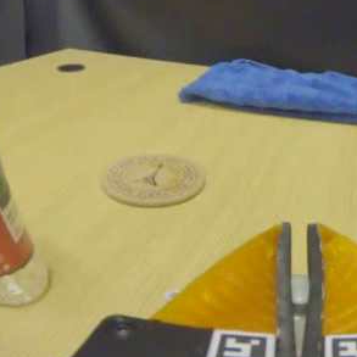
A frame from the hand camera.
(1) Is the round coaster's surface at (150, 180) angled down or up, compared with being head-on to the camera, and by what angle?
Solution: up by 58 degrees
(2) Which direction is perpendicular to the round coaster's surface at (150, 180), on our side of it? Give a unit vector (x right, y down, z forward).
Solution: [-0.05, -0.85, -0.53]
